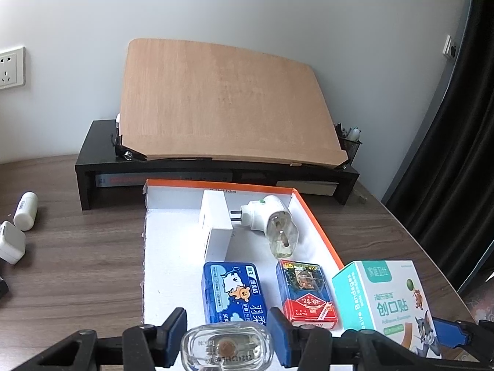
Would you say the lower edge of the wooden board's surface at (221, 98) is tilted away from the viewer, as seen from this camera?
No
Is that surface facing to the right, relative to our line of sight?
Yes
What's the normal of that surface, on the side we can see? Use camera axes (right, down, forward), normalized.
x=0.37, y=-0.39, z=-0.84
